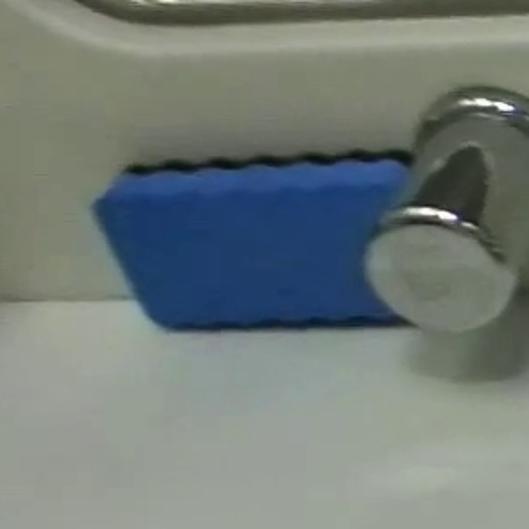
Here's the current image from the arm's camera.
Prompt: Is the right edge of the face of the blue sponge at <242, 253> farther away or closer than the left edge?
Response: Closer.

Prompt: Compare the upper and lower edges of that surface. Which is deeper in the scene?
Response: The lower edge.

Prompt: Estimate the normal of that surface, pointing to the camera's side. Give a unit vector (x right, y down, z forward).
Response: [-0.40, 0.50, -0.77]

